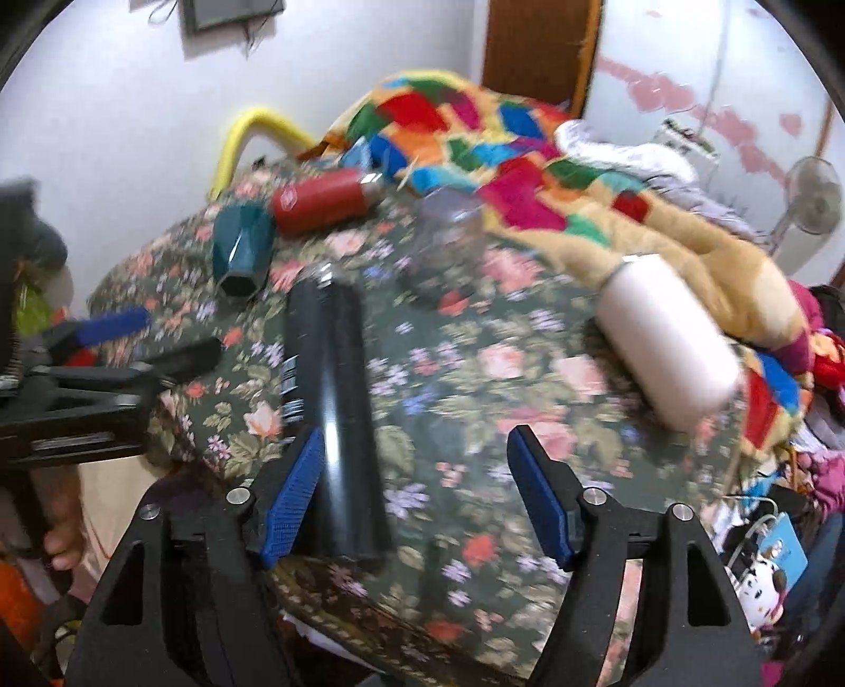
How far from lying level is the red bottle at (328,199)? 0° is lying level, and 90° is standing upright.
0 degrees
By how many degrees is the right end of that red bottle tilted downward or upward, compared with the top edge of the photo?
up by 16 degrees
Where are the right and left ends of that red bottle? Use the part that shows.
(384,185) and (273,217)
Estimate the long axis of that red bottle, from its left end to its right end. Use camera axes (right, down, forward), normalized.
(0.93, -0.32, 0.21)
